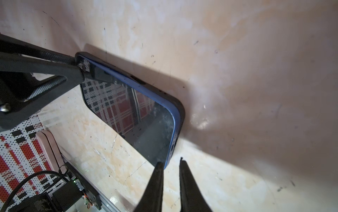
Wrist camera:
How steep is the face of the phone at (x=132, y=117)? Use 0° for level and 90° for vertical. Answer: 1°
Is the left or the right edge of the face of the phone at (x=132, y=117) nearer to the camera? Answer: the right edge
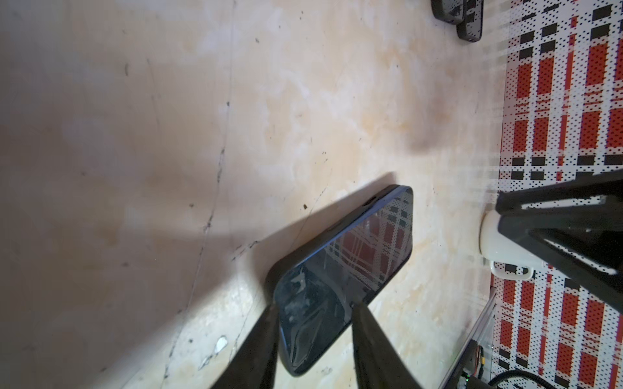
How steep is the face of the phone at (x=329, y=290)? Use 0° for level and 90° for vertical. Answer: 3°
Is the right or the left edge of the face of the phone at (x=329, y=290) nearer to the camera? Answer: the left edge
